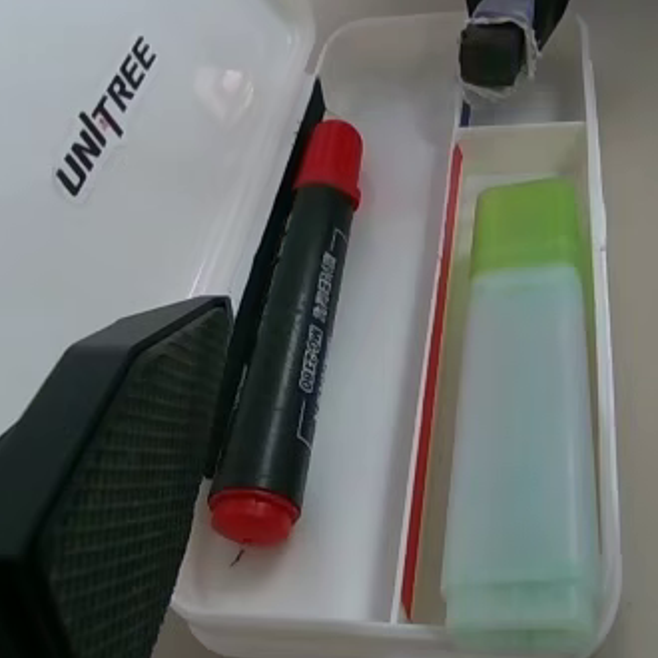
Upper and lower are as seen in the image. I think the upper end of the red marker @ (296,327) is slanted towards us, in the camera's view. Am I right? no
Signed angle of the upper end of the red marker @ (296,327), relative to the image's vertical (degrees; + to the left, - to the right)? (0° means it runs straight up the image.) -14
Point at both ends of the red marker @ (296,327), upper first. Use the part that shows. (346,121) and (244,545)
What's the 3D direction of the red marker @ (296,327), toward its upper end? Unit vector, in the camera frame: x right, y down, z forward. x=0.16, y=-0.79, z=0.59
